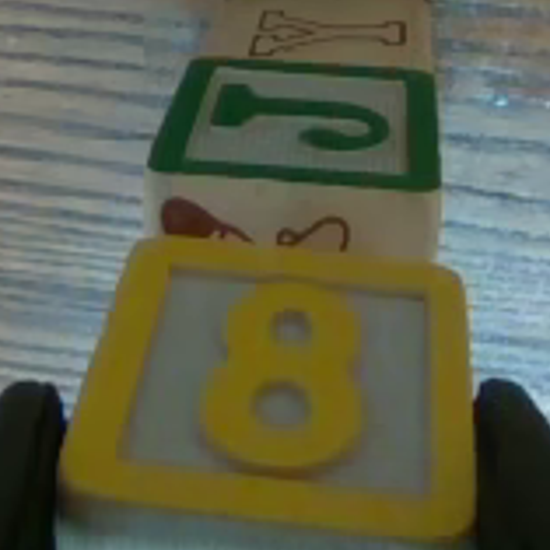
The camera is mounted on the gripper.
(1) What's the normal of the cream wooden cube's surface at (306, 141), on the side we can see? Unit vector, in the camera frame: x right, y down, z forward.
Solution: x=0.05, y=-0.78, z=-0.62
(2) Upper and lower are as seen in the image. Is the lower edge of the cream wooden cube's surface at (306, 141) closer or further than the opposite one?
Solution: closer
